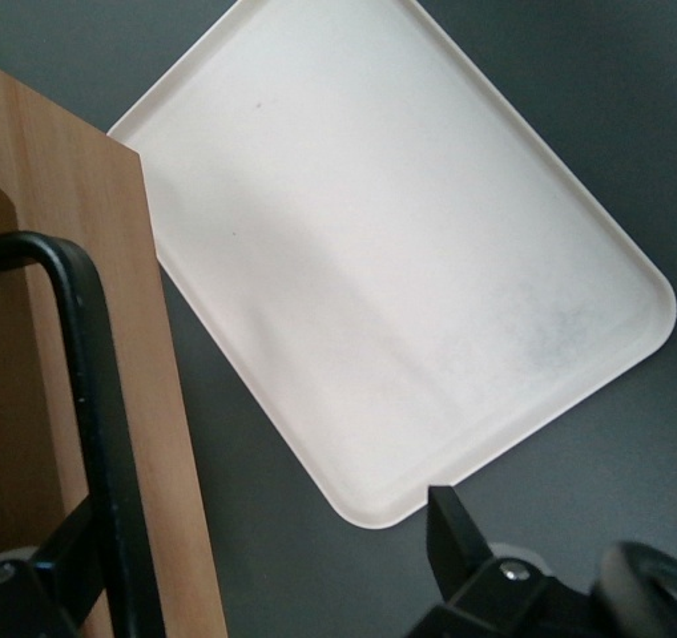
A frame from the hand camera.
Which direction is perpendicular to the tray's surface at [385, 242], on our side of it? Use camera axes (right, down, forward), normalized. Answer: x=-0.19, y=0.01, z=-0.98
